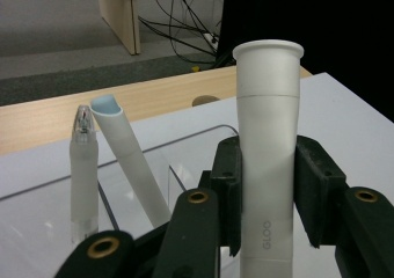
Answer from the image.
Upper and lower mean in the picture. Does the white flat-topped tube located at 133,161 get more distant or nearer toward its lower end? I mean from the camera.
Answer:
More distant
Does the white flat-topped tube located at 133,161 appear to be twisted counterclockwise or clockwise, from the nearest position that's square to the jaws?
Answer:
Counterclockwise
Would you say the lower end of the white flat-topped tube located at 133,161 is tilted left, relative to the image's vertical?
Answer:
No
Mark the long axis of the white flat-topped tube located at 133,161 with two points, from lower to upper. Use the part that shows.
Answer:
164,222 and 100,96
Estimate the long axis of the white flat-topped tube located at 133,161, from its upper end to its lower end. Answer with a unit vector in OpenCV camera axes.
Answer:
(0.29, 0.85, 0.44)
